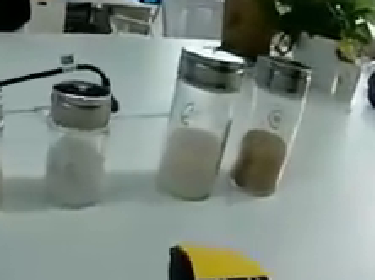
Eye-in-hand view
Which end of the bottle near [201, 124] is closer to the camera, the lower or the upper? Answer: the upper end
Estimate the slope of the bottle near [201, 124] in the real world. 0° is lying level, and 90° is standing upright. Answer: 89°
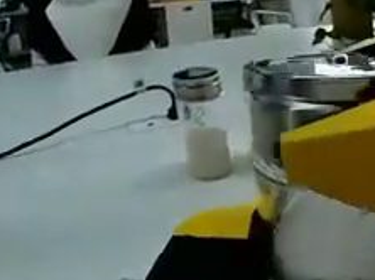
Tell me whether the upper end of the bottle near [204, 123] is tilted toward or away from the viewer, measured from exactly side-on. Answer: toward the viewer
